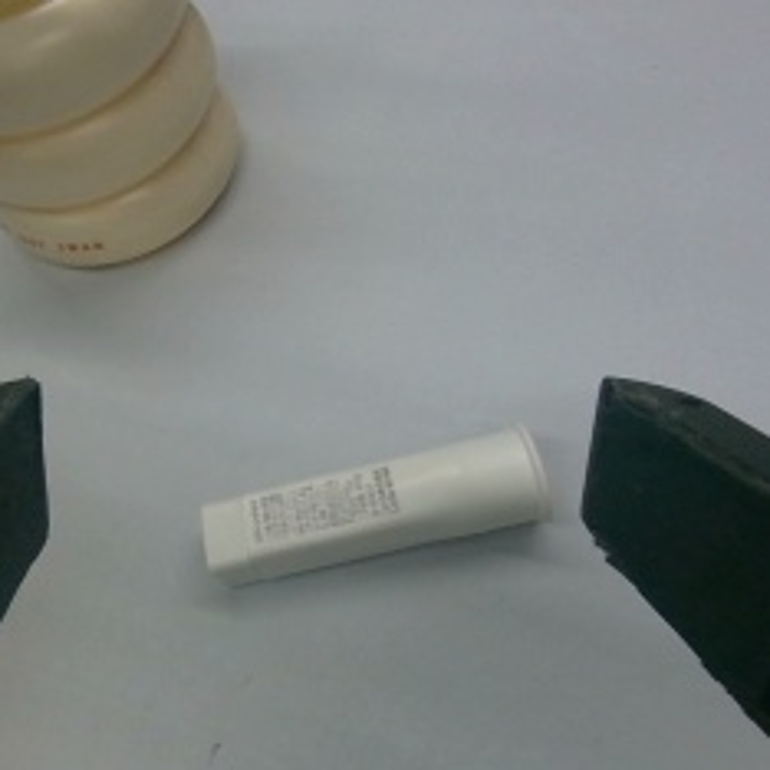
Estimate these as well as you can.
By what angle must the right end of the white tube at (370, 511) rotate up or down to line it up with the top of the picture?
Turn it down by 13 degrees
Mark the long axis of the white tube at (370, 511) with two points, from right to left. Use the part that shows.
(543, 471) and (205, 549)
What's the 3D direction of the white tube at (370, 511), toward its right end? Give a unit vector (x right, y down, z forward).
[0.97, -0.25, 0.03]
